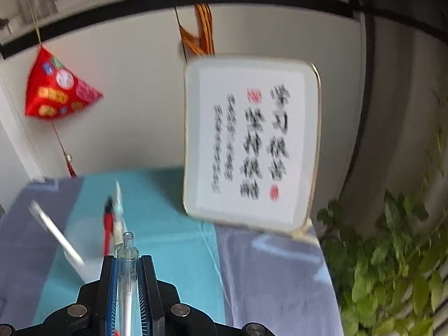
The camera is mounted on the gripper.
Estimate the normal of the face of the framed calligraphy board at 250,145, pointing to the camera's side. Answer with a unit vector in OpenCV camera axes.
x=-0.15, y=0.16, z=-0.97
